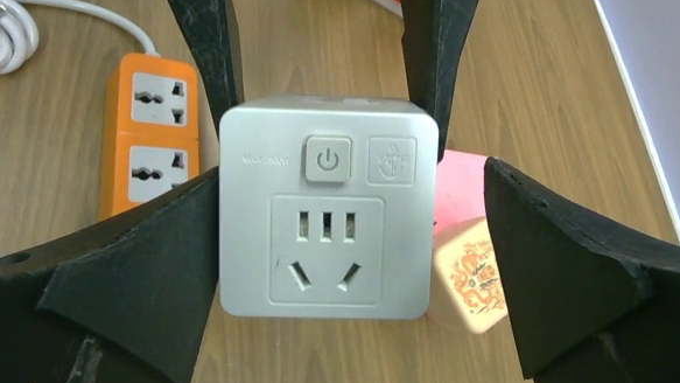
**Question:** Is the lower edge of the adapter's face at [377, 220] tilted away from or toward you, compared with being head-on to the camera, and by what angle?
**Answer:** away by 17°

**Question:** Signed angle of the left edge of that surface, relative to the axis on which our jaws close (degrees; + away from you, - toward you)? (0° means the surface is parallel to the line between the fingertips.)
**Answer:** -3

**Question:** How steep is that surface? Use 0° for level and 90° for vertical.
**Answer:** 38°

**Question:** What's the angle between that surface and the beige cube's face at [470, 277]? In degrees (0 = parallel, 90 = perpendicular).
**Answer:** 27°

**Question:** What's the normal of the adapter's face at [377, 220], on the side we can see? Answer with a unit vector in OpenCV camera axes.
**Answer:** [-0.03, 0.24, -0.97]

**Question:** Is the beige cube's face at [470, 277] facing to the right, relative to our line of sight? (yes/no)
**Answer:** yes

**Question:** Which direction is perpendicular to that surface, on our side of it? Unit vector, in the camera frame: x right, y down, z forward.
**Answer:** [0.18, -0.17, -0.97]

